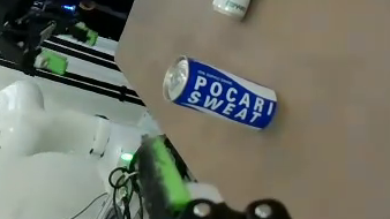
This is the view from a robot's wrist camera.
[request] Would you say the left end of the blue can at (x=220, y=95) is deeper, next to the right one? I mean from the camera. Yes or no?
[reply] No
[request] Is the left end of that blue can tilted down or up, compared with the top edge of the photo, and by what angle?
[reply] Up by 19 deg
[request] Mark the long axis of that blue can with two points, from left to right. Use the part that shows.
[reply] (x=165, y=76) and (x=275, y=114)
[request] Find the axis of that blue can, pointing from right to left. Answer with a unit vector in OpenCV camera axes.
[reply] x=-0.85, y=-0.28, z=-0.44
